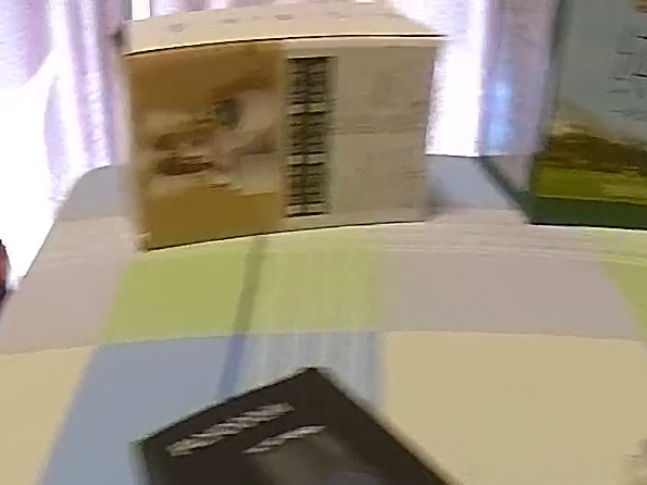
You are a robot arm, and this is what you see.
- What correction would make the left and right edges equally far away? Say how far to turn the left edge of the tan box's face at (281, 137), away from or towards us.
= turn it 12 degrees away from us
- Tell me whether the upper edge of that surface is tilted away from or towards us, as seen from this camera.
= towards us
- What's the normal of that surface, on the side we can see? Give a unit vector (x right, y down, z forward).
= (0.24, 0.42, -0.88)
